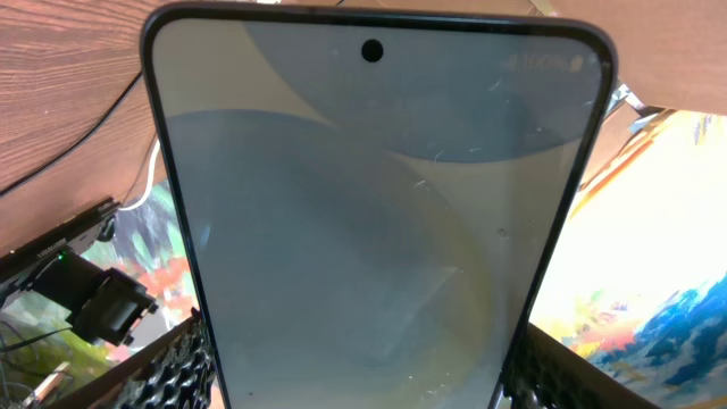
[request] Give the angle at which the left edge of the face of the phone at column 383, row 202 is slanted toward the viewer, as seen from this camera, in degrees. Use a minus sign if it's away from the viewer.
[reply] 0
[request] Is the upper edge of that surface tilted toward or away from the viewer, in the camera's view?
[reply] toward the viewer
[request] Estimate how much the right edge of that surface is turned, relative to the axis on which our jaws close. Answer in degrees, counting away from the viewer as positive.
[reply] -3
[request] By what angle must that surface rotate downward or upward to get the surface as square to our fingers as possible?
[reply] turn it upward by 1 degree
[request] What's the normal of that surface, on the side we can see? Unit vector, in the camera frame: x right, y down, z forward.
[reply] [-0.06, 0.45, -0.89]
